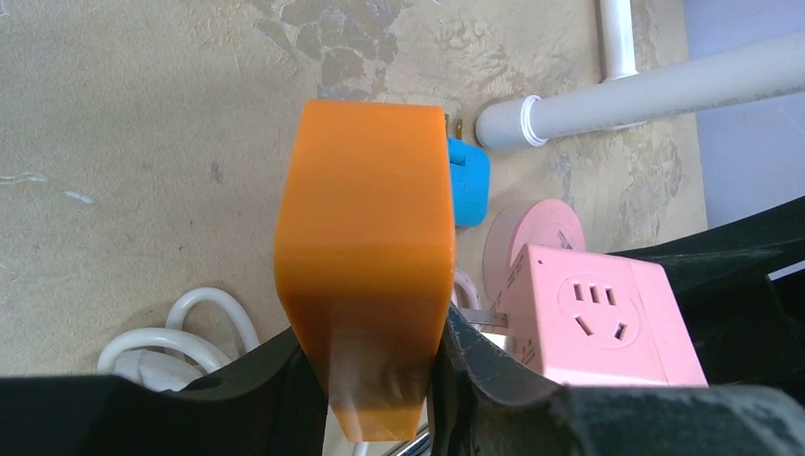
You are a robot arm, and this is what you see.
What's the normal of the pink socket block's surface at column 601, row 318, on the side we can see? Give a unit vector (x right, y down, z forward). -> [0.09, -0.64, -0.76]
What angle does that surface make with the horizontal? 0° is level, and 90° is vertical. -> 50 degrees.
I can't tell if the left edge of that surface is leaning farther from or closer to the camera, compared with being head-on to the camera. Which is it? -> Closer.
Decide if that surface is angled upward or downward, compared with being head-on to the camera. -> Up.
